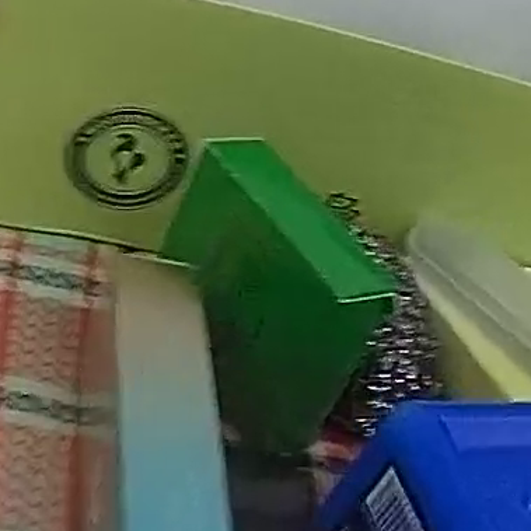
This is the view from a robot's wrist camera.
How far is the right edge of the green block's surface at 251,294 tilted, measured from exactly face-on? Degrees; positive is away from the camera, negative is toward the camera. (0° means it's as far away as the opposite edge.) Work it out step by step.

Normal (right, down, forward): x=-0.75, y=0.16, z=-0.64
Result: -50

